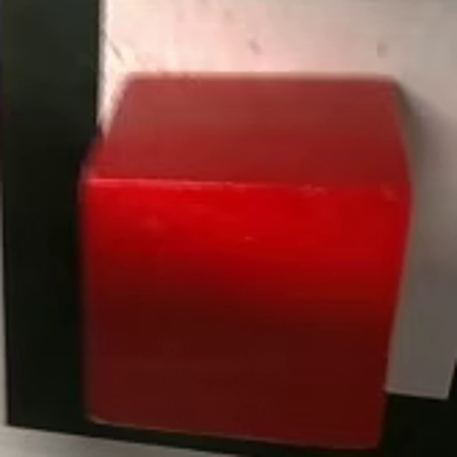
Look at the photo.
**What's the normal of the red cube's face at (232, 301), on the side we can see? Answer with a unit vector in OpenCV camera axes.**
(-0.05, 0.43, -0.90)

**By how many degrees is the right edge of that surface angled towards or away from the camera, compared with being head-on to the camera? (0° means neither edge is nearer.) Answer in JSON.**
{"direction": "towards", "degrees": 3}

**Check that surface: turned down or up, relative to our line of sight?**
Down

